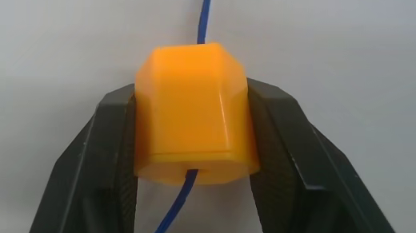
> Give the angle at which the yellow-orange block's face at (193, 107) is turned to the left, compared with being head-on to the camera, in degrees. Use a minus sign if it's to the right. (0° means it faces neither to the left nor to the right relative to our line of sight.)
3
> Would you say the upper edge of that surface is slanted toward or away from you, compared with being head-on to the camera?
Away from me.
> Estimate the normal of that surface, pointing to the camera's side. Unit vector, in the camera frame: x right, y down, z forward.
[-0.01, -0.33, -0.95]
